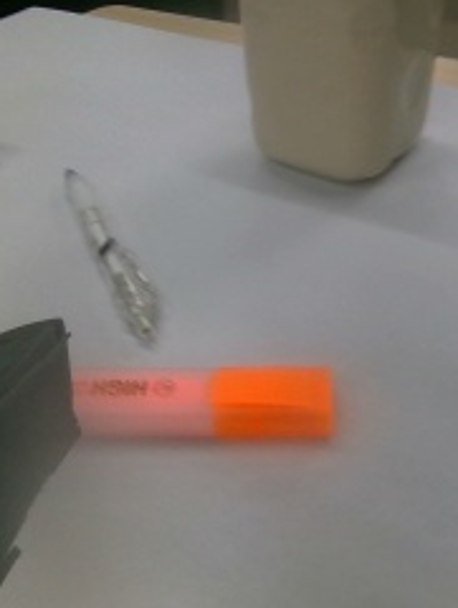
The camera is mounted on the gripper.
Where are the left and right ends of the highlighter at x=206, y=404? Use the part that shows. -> x=72, y=407 and x=333, y=401
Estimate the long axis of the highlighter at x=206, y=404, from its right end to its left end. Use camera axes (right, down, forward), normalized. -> x=-0.99, y=0.03, z=0.12
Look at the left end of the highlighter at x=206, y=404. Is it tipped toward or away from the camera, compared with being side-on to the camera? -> away from the camera
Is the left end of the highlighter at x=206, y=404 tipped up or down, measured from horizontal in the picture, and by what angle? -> 1 degree down
